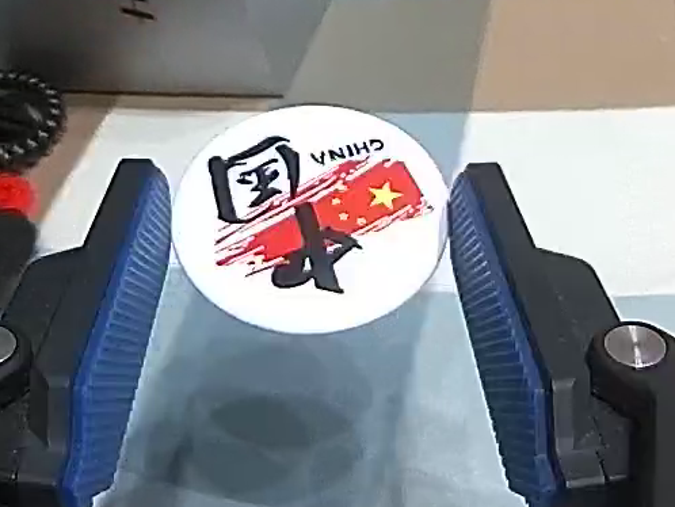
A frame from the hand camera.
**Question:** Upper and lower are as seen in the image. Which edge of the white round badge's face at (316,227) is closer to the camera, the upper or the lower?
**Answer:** The lower edge

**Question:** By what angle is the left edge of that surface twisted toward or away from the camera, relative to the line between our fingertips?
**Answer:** Away from the camera by 5 degrees

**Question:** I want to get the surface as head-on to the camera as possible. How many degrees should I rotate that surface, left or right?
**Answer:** Turn it right by 5 degrees

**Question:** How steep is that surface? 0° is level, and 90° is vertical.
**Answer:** 18 degrees

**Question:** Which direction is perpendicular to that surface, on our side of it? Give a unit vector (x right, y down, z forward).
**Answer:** x=-0.05, y=-0.40, z=-0.92

